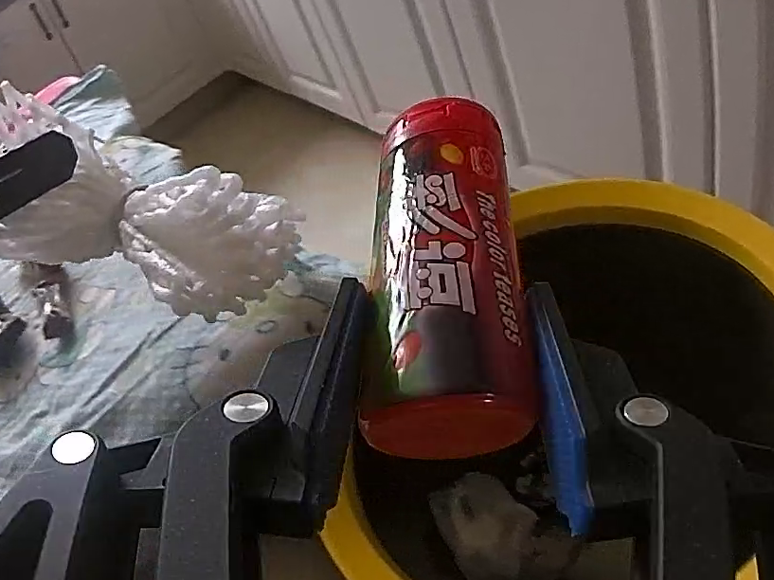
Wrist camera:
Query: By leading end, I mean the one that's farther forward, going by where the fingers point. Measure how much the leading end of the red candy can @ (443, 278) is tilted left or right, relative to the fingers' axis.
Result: 2 degrees left
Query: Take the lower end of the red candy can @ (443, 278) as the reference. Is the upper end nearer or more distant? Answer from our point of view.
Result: More distant
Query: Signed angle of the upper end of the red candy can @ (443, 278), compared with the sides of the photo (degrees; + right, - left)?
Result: -2
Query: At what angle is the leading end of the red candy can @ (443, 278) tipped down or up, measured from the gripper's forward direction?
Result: 31 degrees up
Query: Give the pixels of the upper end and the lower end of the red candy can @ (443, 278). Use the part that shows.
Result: (438, 98) and (448, 458)
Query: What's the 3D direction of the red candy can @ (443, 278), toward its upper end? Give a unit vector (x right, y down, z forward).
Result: [0.04, -0.85, 0.52]
